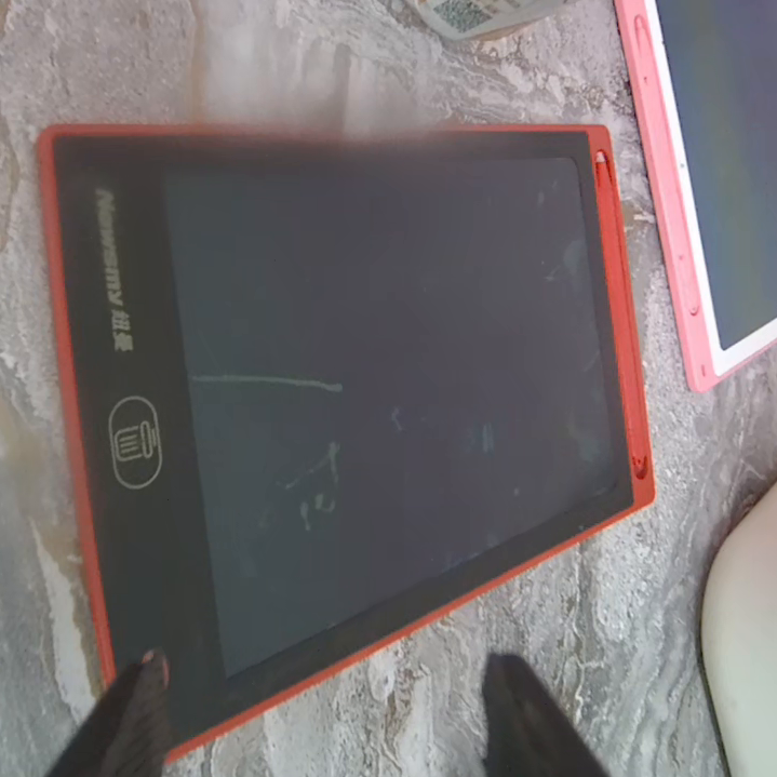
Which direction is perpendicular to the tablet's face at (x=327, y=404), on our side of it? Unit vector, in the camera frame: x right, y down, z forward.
[0.63, 0.03, -0.77]
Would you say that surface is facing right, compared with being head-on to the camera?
yep
